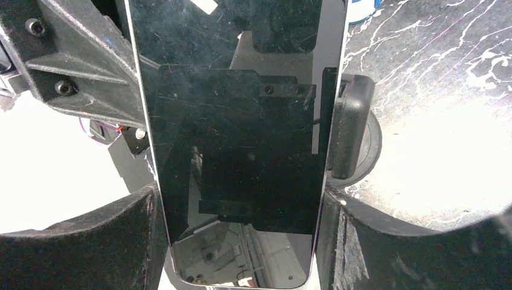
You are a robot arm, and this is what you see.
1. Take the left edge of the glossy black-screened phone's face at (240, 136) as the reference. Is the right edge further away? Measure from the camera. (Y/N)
N
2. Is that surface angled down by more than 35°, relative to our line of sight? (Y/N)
N
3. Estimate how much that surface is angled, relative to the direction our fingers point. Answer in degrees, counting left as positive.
7
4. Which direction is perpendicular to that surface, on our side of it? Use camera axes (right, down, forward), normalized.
(-0.10, 0.40, -0.91)
